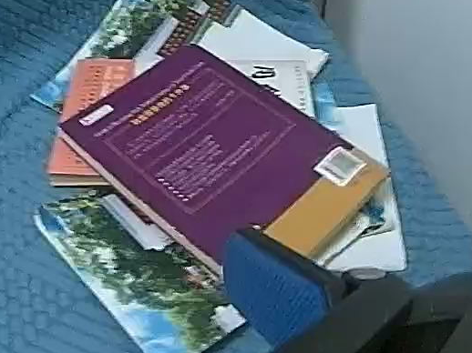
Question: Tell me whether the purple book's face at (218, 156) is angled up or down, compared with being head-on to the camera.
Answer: up

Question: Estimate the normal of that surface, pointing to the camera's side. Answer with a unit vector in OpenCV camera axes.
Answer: x=0.04, y=-0.62, z=-0.78

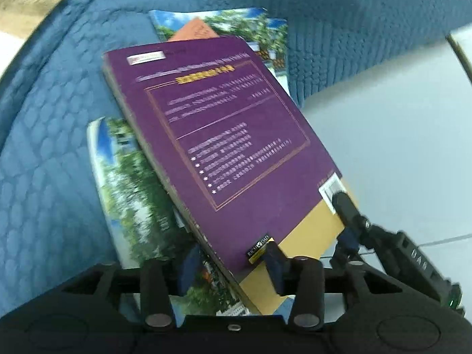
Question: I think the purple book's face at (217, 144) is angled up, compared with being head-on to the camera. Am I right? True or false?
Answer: true

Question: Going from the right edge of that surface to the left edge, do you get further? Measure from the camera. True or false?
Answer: false

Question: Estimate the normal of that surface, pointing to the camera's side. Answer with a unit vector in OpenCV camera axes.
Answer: x=0.50, y=-0.31, z=-0.81

